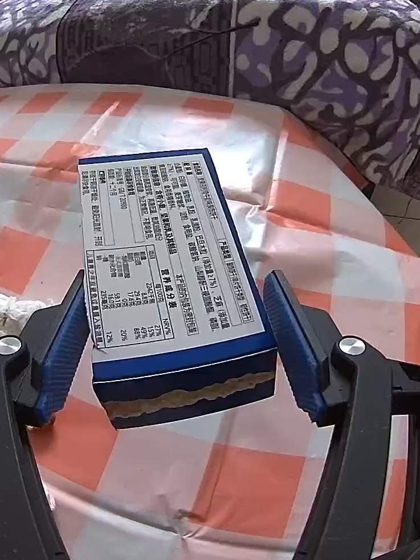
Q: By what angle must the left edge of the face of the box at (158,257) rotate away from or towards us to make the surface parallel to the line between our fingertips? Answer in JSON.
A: {"turn": "away", "degrees": 1}
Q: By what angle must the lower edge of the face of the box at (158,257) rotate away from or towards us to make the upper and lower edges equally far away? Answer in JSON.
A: {"turn": "away", "degrees": 26}
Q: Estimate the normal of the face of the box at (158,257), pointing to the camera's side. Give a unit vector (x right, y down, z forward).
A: (0.10, -0.38, -0.92)
